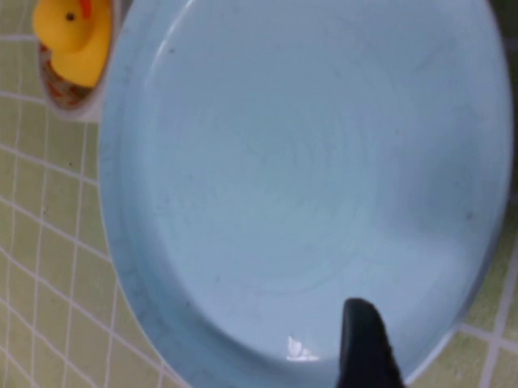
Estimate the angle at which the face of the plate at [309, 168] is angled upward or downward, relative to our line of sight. 0°
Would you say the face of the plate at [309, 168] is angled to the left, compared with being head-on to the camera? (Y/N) Y
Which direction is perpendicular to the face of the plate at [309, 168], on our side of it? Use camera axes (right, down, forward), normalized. x=-0.65, y=0.03, z=-0.76
